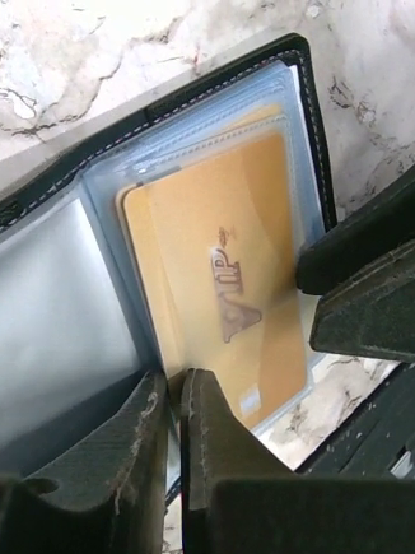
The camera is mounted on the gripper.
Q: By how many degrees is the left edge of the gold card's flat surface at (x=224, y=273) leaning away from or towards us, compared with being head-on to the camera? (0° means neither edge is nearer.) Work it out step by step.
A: Normal (right, down, forward): [0.64, 0.17, -0.75]
Result: 42° towards.
